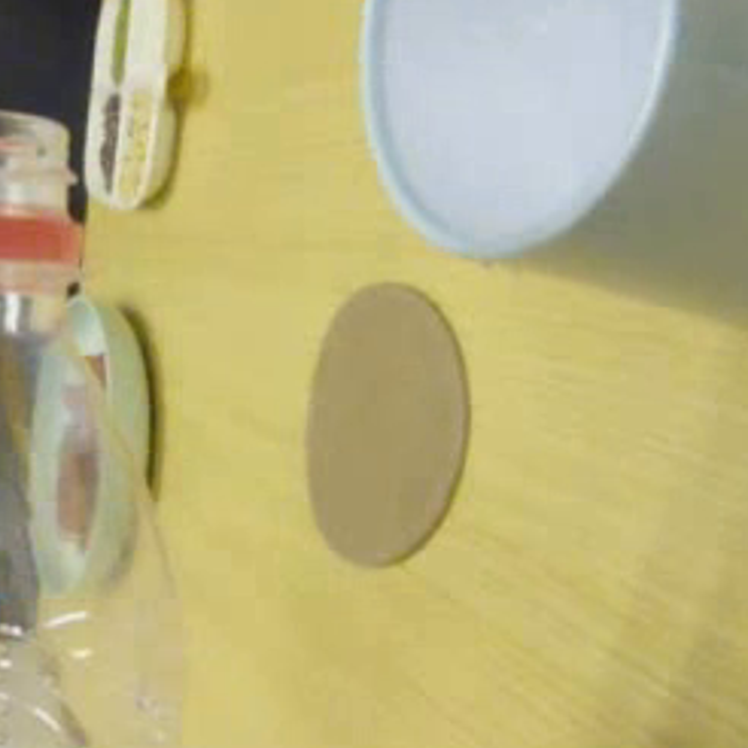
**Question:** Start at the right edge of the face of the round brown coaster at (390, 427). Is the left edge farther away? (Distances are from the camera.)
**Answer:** yes

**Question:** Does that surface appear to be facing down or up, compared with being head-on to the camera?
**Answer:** up

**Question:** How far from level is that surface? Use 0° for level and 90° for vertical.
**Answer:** 2°

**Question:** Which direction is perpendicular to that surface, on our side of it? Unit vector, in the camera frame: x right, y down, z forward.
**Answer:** (-0.86, -0.11, -0.51)

